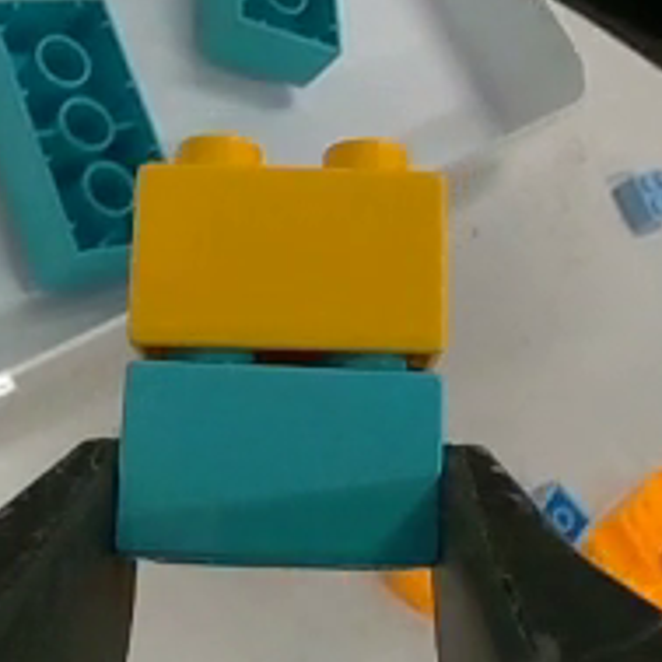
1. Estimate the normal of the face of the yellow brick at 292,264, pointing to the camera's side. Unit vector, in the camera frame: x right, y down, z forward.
(-0.01, -0.22, -0.97)
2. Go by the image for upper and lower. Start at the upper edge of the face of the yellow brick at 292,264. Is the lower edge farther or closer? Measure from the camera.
Closer
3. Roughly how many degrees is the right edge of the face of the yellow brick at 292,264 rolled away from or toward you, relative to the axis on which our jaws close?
Away from me by 1 degree
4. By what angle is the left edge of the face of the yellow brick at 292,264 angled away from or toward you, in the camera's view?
Away from me by 2 degrees
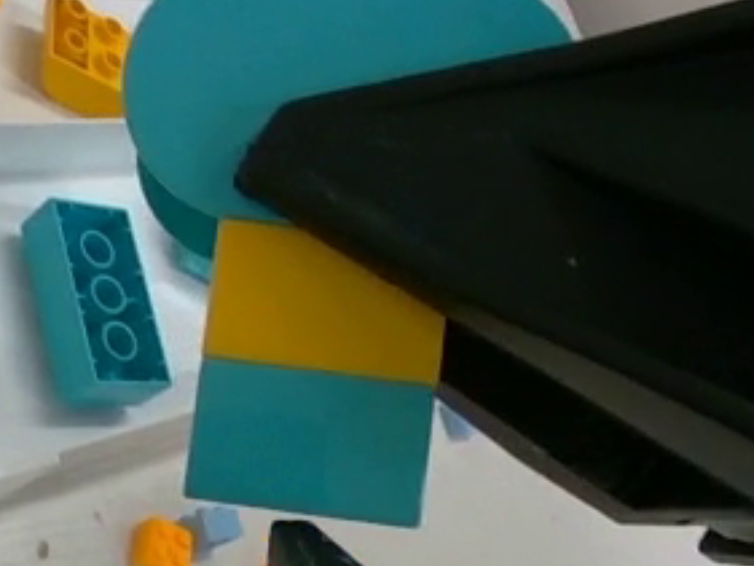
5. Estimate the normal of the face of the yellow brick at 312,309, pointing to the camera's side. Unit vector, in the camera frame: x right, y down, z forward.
(0.12, -0.11, -0.99)
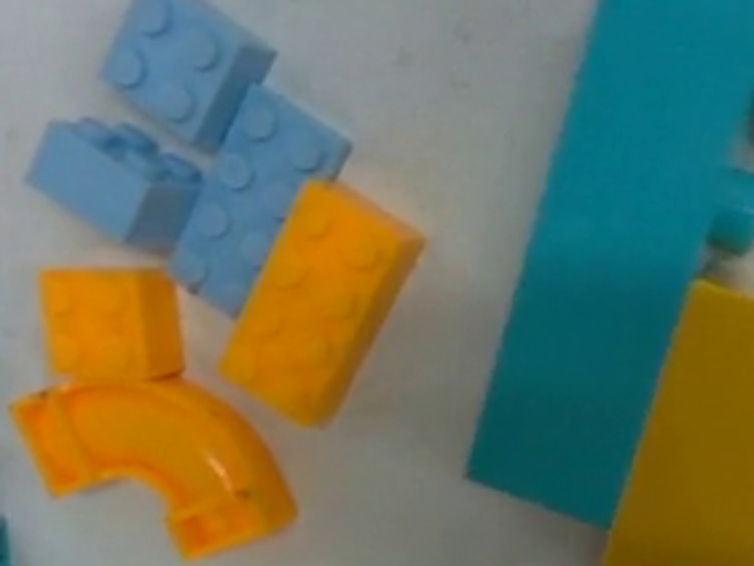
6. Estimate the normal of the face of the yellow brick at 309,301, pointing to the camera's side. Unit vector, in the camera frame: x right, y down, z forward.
(-0.38, 0.07, -0.92)
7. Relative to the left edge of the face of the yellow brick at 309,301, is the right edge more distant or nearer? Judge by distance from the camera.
Nearer
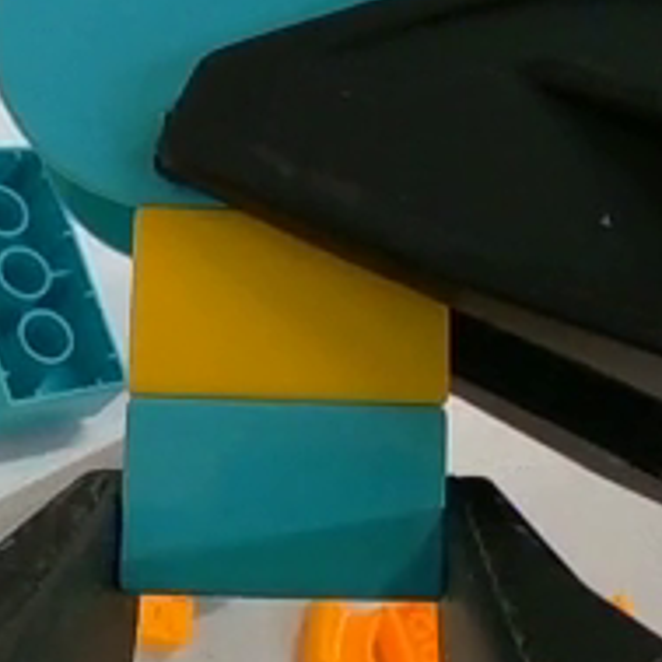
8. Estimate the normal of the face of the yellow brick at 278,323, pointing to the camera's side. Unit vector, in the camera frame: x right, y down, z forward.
(0.02, -0.12, -0.99)
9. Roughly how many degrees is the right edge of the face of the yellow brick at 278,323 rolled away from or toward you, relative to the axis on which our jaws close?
Away from me by 3 degrees
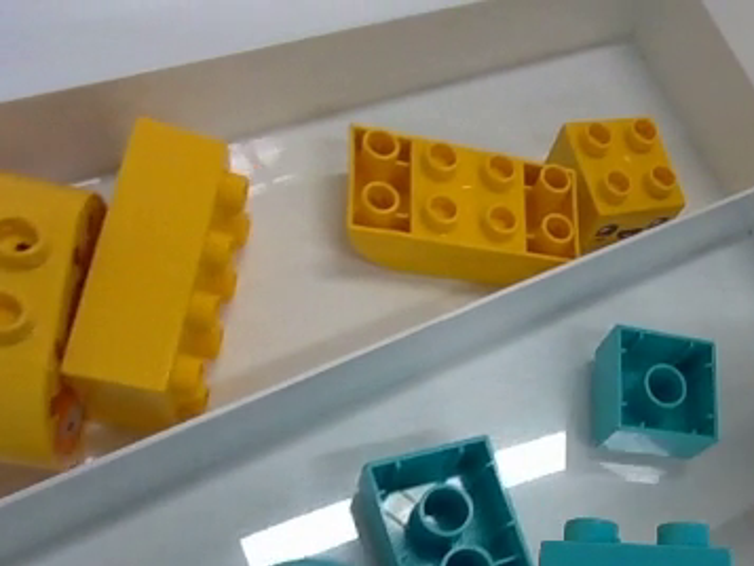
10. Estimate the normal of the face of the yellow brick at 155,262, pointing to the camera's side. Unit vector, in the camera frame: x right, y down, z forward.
(0.14, -0.45, -0.88)
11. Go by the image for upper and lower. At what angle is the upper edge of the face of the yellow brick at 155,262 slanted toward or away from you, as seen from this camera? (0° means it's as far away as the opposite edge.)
Away from me by 28 degrees
